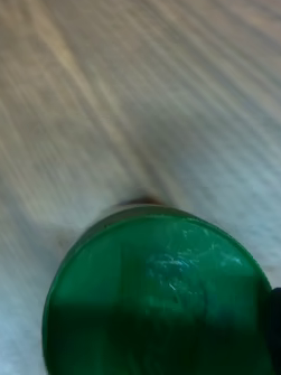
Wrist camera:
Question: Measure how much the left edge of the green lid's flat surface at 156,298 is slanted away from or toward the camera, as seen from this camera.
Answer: Toward by 6°

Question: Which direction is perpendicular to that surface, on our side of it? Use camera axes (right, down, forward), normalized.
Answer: [0.06, -0.01, -1.00]

